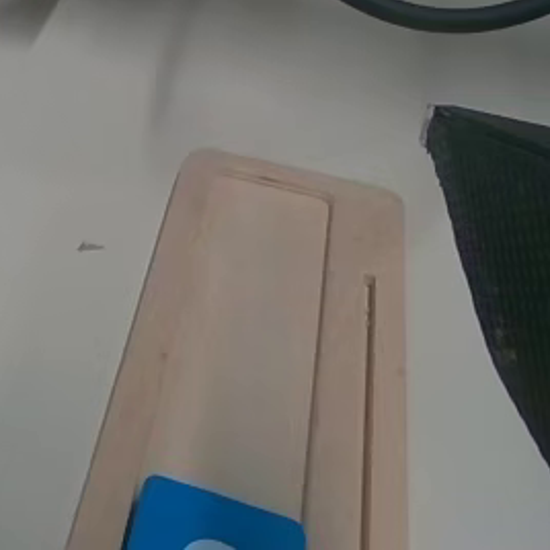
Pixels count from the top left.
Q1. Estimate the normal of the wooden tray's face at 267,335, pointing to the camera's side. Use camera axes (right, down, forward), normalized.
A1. (0.14, -0.62, -0.78)

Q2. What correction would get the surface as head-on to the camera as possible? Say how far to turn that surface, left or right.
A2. turn it 9 deg left

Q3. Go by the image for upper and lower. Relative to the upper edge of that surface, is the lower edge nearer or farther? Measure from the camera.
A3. nearer

